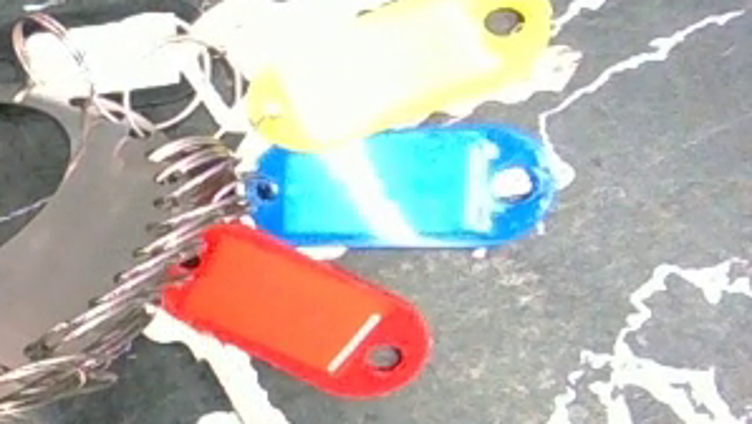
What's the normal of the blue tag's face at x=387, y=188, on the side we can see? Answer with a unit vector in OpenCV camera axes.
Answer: (0.09, -0.03, -1.00)
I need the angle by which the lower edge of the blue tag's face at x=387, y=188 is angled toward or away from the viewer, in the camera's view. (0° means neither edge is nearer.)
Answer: 3° toward
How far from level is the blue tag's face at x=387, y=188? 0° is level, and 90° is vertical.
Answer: 2°
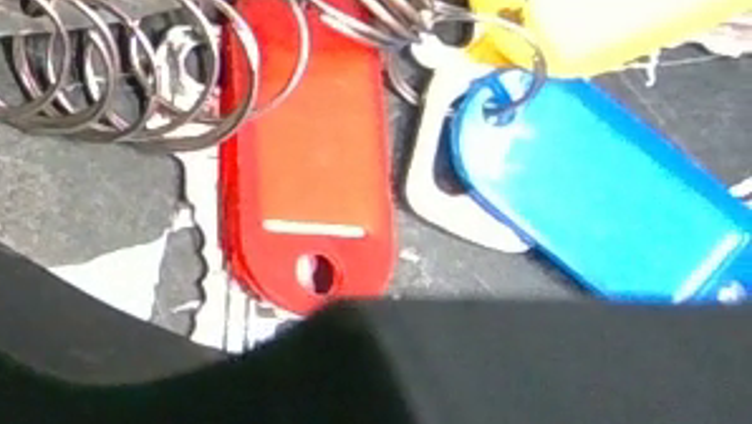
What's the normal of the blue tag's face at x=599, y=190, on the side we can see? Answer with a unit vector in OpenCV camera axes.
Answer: (0.45, 0.01, -0.89)
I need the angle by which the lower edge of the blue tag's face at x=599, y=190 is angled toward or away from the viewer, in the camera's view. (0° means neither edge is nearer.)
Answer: 1° toward
